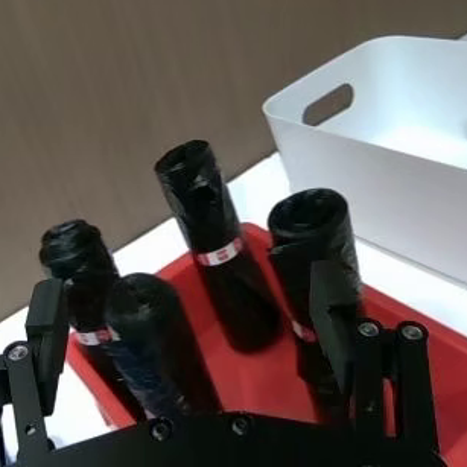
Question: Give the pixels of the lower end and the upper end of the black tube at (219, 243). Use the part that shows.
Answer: (259, 349) and (181, 145)

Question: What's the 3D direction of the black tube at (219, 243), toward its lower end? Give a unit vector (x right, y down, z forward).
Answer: (0.30, 0.81, 0.51)

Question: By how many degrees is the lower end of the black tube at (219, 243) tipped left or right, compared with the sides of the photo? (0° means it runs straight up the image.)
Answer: right by 21°

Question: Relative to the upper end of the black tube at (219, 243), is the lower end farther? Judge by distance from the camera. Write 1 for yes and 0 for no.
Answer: 1

